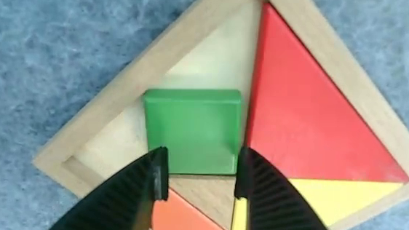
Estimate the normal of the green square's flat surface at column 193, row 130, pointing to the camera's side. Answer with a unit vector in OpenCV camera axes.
[-0.01, 0.51, -0.86]
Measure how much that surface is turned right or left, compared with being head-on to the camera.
left by 3 degrees
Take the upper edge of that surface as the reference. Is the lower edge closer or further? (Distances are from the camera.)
further
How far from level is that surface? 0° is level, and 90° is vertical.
1 degree
